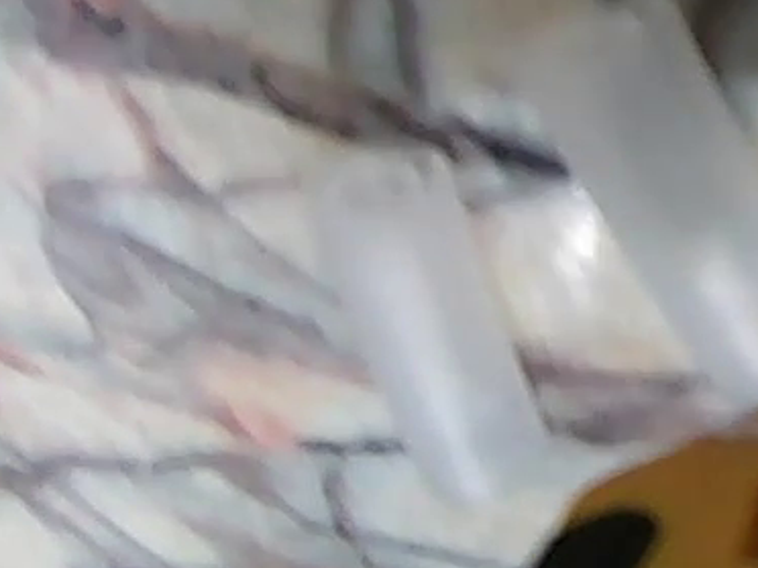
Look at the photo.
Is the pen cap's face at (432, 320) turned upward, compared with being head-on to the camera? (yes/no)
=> No
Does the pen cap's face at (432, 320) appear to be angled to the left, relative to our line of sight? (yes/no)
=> Yes
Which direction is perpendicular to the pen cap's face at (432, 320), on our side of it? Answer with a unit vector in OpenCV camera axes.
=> x=-0.32, y=0.60, z=-0.74
